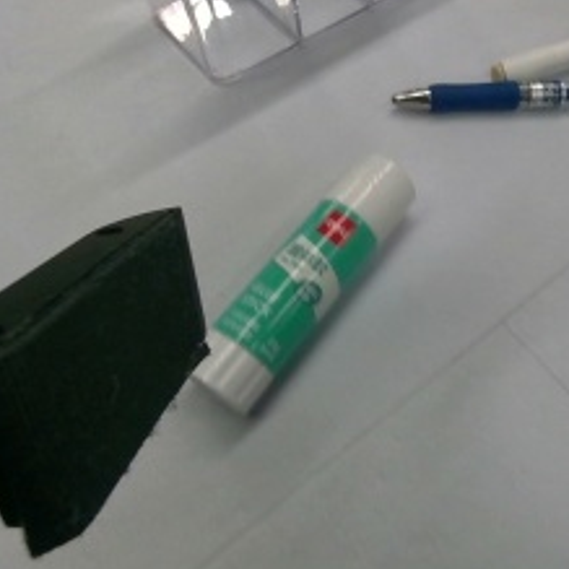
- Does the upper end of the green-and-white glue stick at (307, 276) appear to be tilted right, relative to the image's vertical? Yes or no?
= yes
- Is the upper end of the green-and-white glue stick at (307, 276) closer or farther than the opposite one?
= farther
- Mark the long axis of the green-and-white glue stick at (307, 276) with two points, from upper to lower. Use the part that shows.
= (398, 168) and (211, 392)
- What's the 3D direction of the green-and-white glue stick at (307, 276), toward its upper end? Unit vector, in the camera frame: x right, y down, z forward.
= [0.61, -0.75, 0.27]
